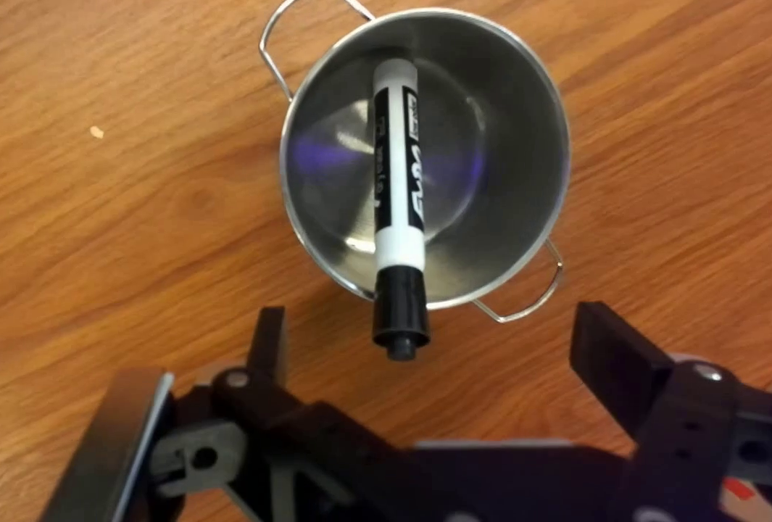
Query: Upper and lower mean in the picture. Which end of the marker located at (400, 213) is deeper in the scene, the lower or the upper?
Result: upper
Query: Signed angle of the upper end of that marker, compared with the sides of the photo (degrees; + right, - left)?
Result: -1
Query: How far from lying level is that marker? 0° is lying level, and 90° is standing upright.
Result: 43°
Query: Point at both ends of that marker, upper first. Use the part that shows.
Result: (399, 58) and (402, 359)
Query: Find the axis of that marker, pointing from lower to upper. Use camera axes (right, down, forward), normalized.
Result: [0.01, -0.86, 0.50]
